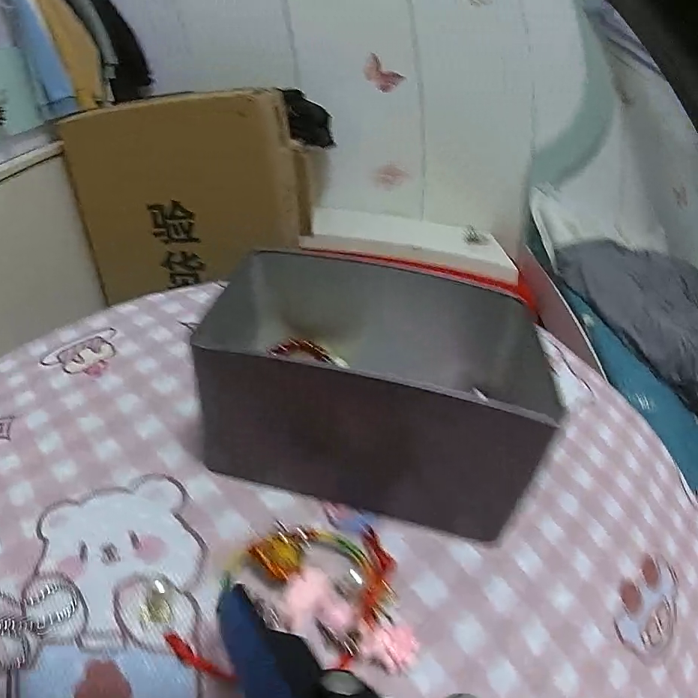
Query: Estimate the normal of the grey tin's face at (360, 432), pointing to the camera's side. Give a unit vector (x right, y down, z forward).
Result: [-0.13, 0.53, -0.84]
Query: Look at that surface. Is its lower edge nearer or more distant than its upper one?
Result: more distant
